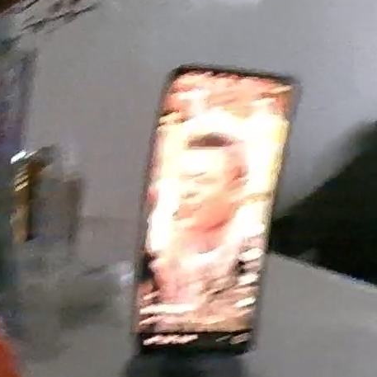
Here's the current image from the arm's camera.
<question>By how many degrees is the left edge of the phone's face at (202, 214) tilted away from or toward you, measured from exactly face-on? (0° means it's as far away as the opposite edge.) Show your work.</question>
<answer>Normal (right, down, forward): [0.08, 0.07, -0.99]
Result: 6° toward me</answer>
